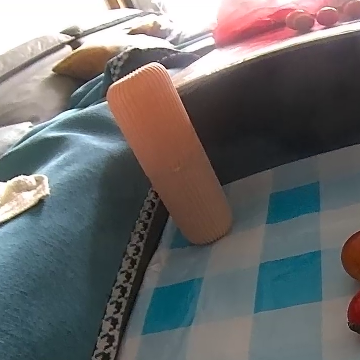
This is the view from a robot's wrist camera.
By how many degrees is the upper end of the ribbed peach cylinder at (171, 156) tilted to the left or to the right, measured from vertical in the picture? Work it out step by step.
Ends: upper (129, 73); lower (217, 239)
Result: to the left by 28°
